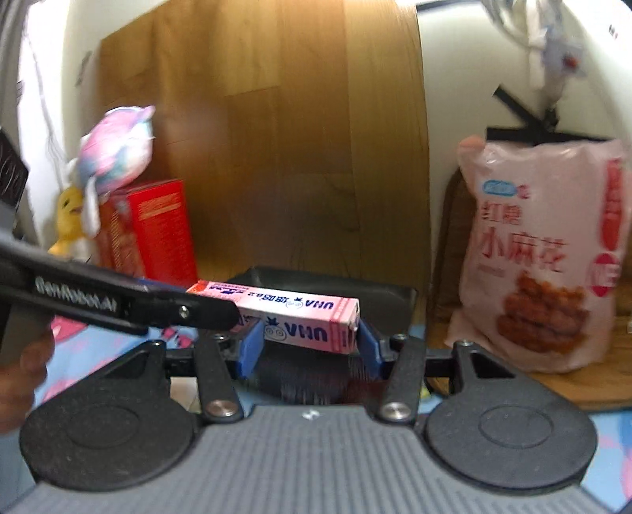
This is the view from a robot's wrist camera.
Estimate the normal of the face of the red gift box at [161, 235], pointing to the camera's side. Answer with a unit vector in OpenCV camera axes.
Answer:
[0.86, 0.14, -0.49]
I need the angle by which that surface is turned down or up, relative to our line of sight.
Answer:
down by 6°
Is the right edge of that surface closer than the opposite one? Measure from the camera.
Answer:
no
